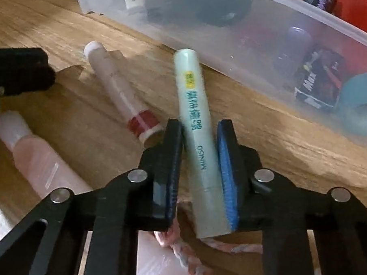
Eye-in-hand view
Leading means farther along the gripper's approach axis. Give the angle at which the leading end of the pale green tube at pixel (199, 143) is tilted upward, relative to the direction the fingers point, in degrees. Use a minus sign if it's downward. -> 33
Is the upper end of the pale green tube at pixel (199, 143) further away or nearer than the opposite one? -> further away
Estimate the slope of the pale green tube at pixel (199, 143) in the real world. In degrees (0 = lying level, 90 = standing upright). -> 3°
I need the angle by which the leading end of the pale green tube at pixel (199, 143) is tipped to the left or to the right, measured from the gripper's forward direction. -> 8° to the left
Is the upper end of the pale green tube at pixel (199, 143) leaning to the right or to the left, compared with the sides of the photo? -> to the left
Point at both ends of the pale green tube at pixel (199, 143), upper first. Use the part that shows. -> (186, 49) and (213, 236)
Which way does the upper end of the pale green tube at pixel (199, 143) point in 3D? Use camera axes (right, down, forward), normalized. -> [-0.09, -0.90, 0.43]
